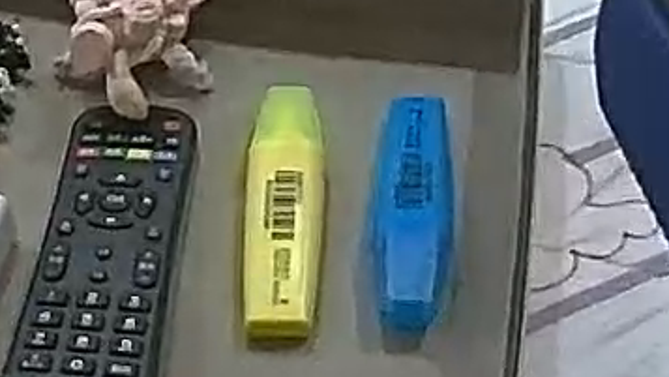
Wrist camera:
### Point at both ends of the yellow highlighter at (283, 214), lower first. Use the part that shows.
(276, 343) and (289, 85)

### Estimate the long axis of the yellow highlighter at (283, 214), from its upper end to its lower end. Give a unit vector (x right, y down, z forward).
x=0.00, y=0.78, z=-0.62

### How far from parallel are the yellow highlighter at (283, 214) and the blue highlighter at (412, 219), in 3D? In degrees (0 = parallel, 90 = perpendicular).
7°

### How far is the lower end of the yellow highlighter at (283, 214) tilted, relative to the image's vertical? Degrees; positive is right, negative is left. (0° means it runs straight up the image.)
-3

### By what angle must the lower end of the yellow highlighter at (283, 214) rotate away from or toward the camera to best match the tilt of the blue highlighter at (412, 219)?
Turn it toward the camera by 6°

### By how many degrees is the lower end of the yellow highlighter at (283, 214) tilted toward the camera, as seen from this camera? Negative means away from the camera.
38

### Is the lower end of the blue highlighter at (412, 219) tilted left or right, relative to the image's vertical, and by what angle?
Left by 1°

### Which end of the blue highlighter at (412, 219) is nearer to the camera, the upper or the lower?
Lower

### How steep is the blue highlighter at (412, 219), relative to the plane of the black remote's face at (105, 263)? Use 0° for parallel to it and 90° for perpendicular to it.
0°

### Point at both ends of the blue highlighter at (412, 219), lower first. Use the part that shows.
(409, 342) and (412, 95)

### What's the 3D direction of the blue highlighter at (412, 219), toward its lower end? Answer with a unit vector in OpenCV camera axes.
x=-0.05, y=0.71, z=-0.71

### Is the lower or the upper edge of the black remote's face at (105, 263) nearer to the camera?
Lower

